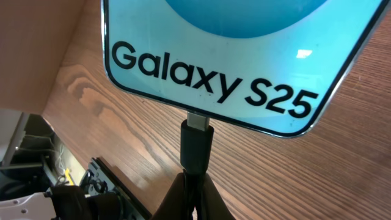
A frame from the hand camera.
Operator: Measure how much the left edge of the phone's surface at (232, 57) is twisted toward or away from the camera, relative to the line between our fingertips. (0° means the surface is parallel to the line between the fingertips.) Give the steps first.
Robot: Normal (right, down, forward): (-0.22, 0.43, -0.88)
Line between the fingertips: (1.00, 0.01, 0.00)
Result: 13 degrees away.
